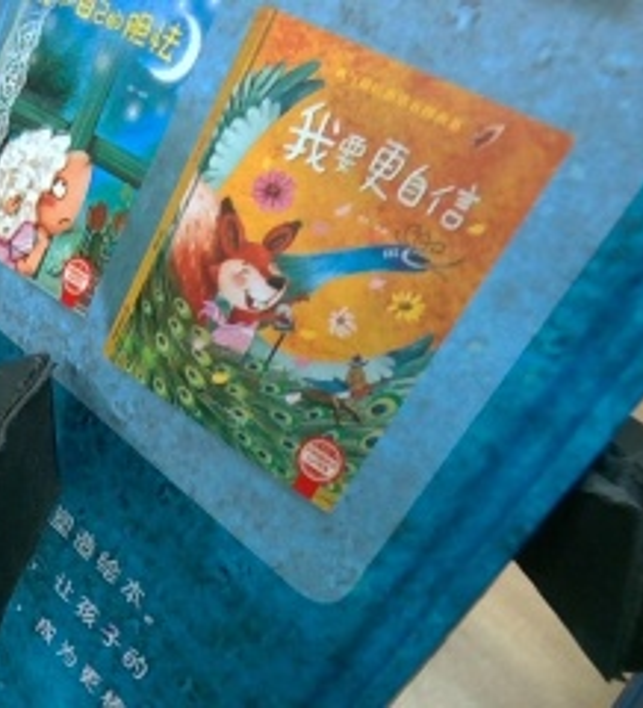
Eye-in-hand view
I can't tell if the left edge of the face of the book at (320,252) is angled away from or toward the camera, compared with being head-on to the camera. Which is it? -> away from the camera
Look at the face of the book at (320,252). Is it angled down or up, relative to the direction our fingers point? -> up
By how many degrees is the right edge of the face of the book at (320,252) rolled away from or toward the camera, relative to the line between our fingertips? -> 30° toward the camera
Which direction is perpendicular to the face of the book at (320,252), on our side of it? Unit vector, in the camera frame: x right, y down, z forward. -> [-0.33, 0.08, -0.94]
